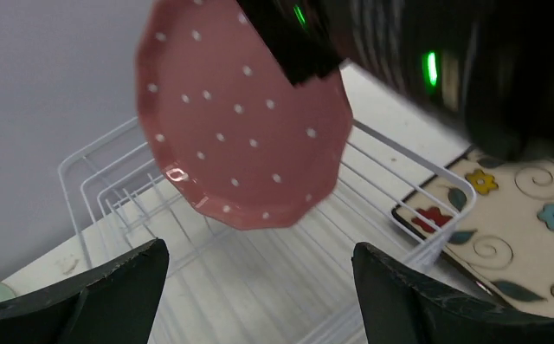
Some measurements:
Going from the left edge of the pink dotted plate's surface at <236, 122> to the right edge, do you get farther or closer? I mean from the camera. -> Closer.
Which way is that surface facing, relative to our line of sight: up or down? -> Down.
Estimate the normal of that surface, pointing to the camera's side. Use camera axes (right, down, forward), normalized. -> (-0.44, 0.31, -0.84)
